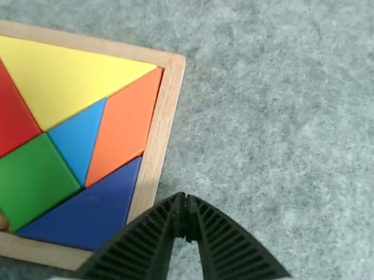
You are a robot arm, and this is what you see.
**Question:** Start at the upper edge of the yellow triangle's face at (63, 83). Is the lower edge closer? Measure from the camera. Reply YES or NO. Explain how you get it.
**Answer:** Normal (right, down, forward): [0.01, -0.30, -0.95]
Result: YES

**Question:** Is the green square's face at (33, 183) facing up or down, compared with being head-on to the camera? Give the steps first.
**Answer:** Normal (right, down, forward): [-0.01, -0.27, -0.96]
Result: Up.

